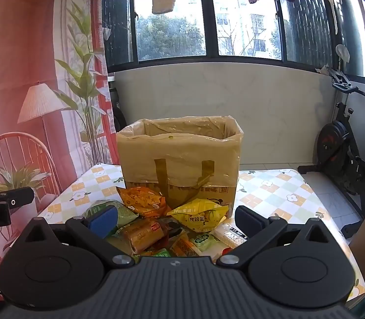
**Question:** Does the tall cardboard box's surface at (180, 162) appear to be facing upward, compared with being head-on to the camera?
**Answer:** Nope

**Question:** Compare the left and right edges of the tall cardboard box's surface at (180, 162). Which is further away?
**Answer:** Left

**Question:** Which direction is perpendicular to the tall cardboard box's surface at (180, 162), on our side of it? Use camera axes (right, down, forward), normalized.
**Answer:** x=-0.20, y=0.39, z=-0.90

